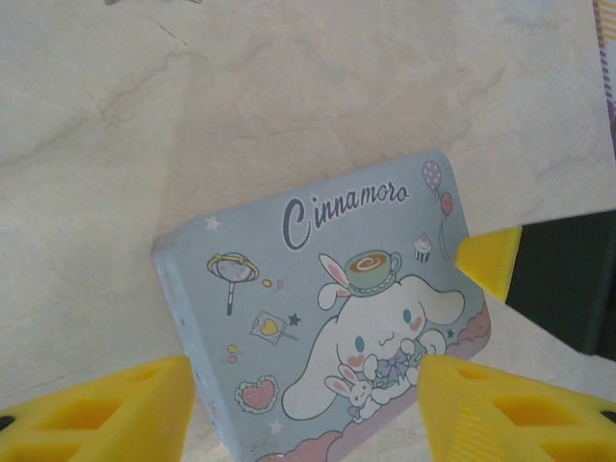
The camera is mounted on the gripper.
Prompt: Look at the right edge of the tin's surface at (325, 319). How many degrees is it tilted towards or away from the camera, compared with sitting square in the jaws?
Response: away by 31 deg

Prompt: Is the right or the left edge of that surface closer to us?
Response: left

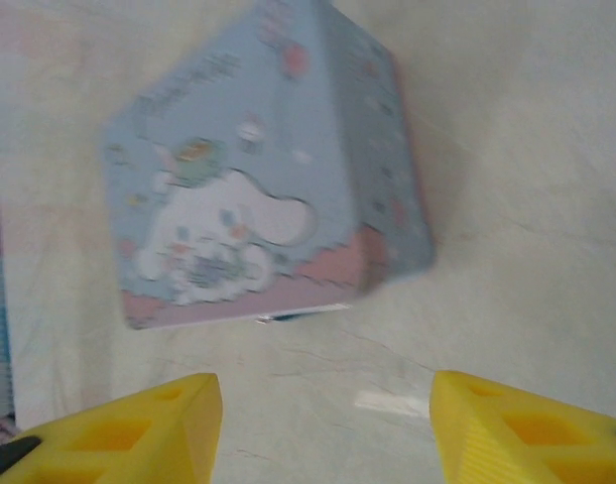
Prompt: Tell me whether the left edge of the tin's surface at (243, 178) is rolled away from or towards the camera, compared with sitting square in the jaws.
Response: away

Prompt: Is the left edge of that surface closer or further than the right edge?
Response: further

